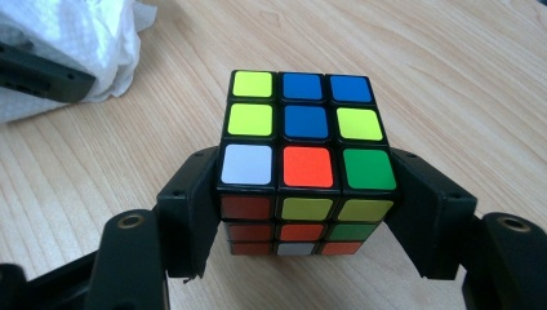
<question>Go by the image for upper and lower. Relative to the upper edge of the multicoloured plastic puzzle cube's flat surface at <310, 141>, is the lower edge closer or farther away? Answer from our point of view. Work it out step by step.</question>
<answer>Normal (right, down, forward): [0.07, -0.54, -0.84]
Result: Closer.</answer>
